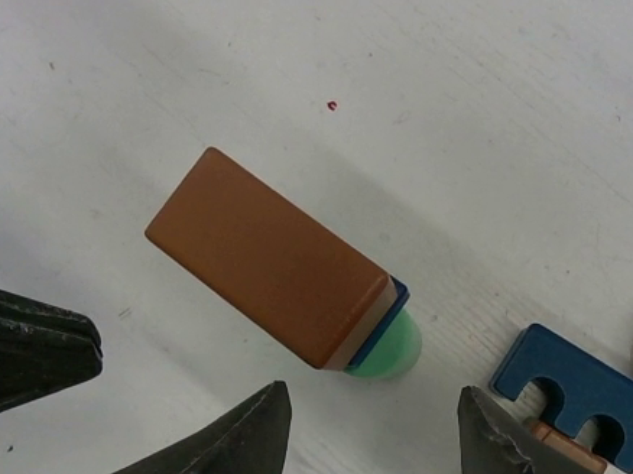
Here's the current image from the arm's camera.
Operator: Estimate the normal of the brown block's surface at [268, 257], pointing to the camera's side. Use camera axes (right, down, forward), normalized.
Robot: [-0.21, -0.26, -0.94]
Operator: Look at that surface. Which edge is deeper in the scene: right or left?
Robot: the left edge
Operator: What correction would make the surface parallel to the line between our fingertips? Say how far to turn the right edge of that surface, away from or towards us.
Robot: turn it away from us by 4 degrees
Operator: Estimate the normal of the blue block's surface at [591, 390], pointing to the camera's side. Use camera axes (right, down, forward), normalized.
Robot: [-0.22, -0.25, -0.94]
